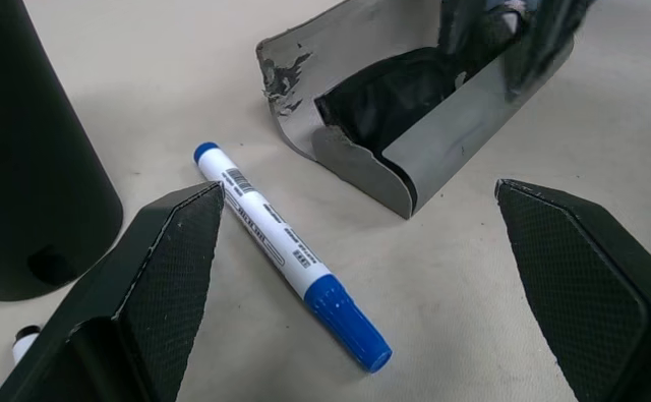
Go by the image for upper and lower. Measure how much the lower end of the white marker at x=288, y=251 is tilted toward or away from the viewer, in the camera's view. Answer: toward the viewer by 37 deg
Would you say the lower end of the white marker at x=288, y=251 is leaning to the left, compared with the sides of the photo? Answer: no
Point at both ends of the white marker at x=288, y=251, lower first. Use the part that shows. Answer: x=383, y=365 and x=201, y=144
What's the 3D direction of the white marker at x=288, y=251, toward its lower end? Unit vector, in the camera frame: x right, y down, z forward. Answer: [0.59, 0.57, -0.57]
